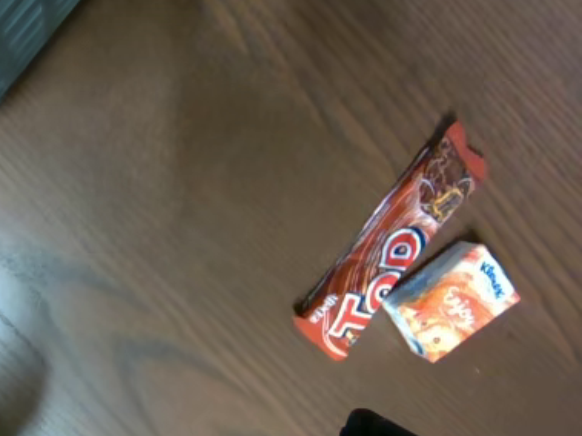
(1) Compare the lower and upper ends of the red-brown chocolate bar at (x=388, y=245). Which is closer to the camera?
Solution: Lower
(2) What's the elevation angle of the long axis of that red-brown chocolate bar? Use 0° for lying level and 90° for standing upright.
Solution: 2 degrees
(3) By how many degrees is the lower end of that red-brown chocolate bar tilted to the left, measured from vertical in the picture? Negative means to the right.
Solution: 38
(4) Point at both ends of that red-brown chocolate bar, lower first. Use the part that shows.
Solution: (x=310, y=343) and (x=478, y=131)
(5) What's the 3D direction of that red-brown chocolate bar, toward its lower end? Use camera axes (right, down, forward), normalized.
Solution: [-0.57, 0.79, -0.23]
